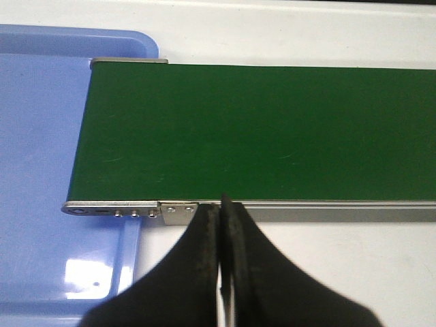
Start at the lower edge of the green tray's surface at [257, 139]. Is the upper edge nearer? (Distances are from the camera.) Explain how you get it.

Normal (right, down, forward): [0.06, -0.42, -0.91]
Result: No.

